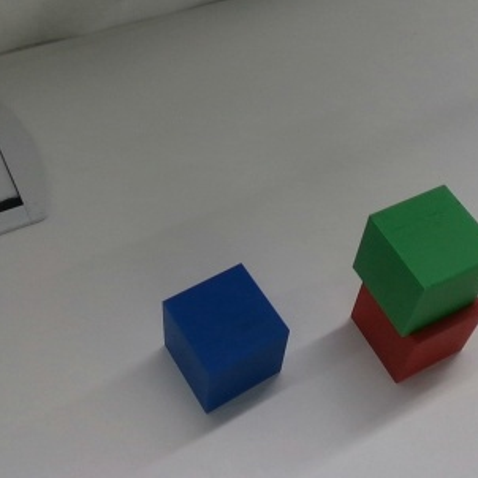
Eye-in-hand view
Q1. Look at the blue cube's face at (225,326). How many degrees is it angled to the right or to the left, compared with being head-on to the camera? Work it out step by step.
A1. Normal (right, down, forward): x=0.05, y=-0.46, z=-0.89
Result: to the right by 2 deg

